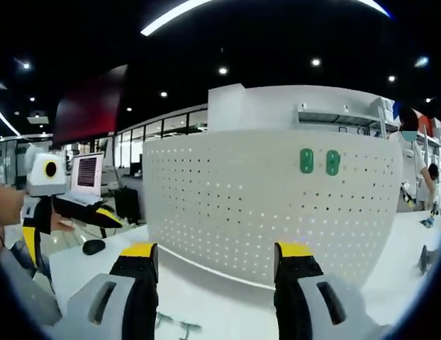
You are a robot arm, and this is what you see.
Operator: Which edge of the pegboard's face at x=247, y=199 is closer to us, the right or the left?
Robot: The right edge
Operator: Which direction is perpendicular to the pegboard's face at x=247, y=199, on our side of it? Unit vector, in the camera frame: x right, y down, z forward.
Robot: [-0.47, 0.06, -0.88]
